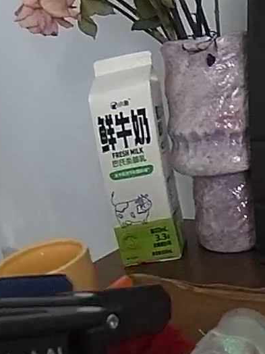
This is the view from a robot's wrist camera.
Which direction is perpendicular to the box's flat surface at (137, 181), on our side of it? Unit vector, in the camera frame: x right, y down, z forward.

[-0.21, 0.22, -0.95]

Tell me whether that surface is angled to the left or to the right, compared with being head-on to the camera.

to the left

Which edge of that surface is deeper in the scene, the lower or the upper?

the lower edge

